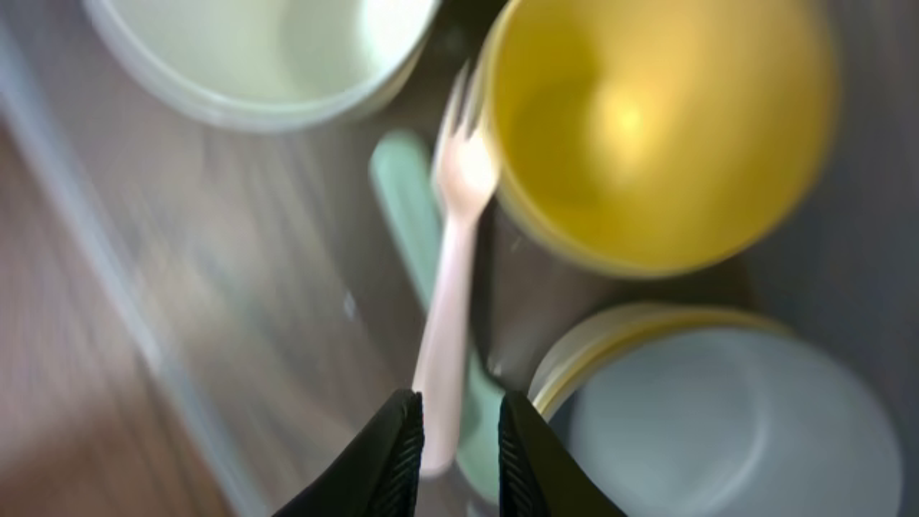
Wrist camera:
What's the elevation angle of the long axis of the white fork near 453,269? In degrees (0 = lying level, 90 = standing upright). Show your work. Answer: Ends: upper 472,67; lower 434,477
Axis, lower to upper (right, down, forward): x=0.09, y=-0.98, z=-0.16
Up: x=0.01, y=0.19, z=-0.98
Result: 2°
